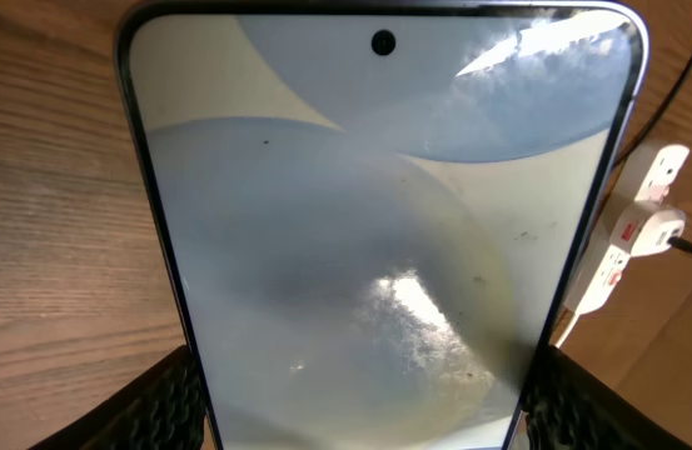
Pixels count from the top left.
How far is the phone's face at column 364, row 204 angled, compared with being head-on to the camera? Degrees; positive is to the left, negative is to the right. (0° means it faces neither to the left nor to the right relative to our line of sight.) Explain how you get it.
Normal (right, down, forward): [0.00, 0.45, -0.90]
Result: -2
